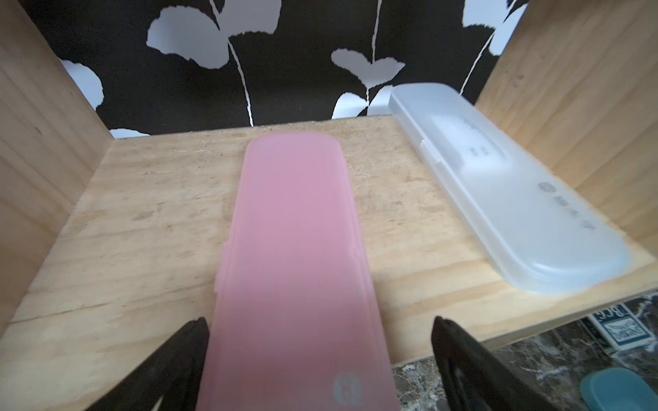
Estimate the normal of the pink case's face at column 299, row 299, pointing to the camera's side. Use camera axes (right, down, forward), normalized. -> (0.07, -0.69, -0.72)
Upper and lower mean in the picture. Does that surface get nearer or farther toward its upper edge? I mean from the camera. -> farther
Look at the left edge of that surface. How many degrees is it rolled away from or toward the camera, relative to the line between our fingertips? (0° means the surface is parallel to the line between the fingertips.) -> toward the camera by 3°
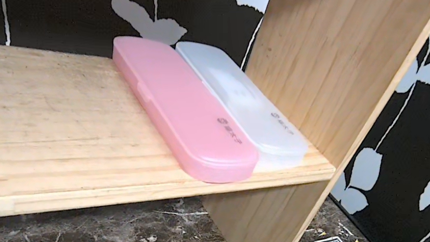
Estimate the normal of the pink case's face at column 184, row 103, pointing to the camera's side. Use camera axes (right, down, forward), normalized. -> (0.27, -0.86, -0.44)
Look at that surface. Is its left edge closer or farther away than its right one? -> closer
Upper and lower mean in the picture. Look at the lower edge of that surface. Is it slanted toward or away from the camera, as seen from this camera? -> toward the camera
